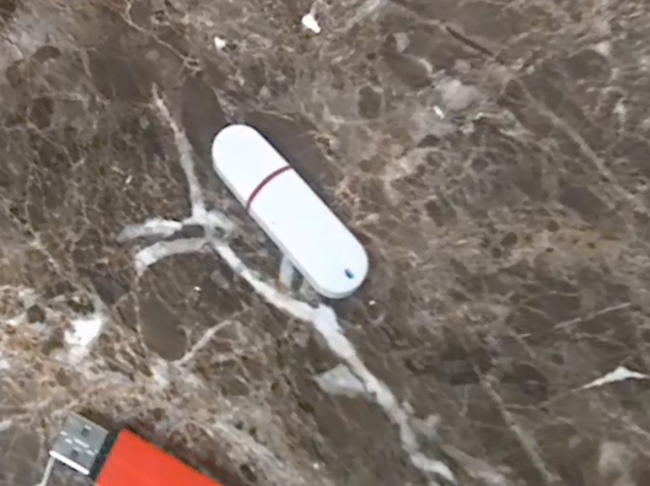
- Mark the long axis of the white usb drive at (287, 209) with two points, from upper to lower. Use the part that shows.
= (220, 131) and (356, 289)
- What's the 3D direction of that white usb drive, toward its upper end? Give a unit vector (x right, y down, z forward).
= (-0.66, -0.73, 0.17)
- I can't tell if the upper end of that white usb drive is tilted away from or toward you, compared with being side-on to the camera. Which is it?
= away
